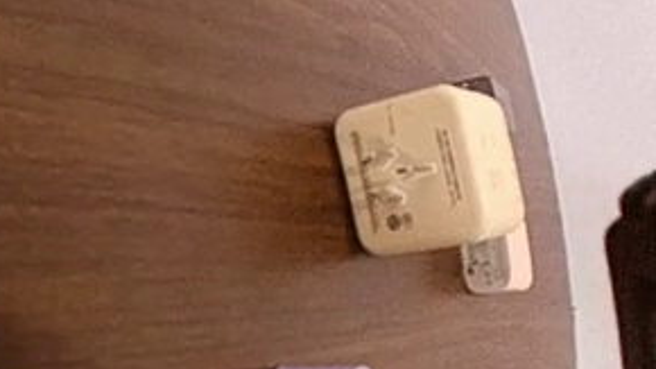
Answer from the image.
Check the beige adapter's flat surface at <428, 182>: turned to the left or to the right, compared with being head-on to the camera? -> Left.
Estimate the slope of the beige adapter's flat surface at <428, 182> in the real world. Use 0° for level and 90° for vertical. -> 90°.
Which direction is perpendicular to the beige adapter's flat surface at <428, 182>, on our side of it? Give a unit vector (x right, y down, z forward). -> [-0.47, 0.06, -0.88]
